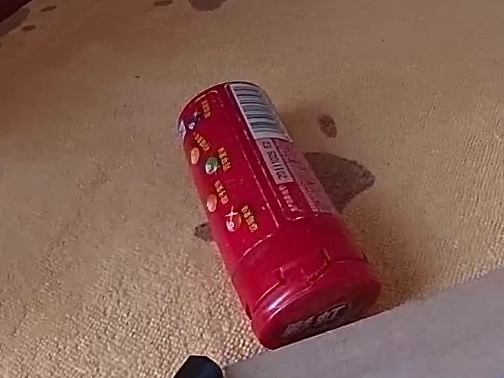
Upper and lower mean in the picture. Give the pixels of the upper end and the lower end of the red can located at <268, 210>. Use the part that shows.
<216, 84> and <326, 333>

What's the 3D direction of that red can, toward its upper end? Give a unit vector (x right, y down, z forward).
x=-0.29, y=-0.68, z=0.67

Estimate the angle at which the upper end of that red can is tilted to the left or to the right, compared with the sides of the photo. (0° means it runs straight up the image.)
24° left

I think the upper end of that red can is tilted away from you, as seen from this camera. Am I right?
yep

